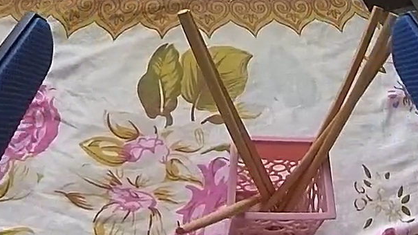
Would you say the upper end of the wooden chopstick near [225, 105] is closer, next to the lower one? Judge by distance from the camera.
Yes
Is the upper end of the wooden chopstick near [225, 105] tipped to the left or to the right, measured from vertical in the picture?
To the left
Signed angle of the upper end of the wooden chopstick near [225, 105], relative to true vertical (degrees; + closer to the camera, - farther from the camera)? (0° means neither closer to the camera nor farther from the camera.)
-22
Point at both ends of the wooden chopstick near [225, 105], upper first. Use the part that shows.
[182, 10] and [270, 197]
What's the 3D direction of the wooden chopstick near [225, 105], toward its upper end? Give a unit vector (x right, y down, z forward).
x=-0.37, y=-0.80, z=-0.47
